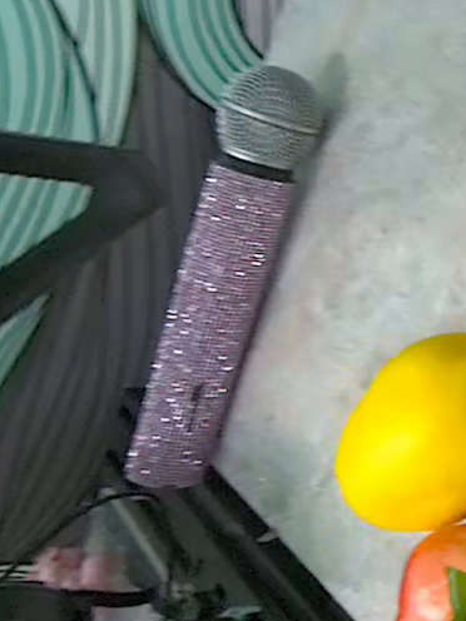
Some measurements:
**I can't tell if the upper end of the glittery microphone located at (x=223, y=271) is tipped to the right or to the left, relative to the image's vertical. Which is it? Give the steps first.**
Ends: upper (x=279, y=67); lower (x=163, y=488)
Result: right

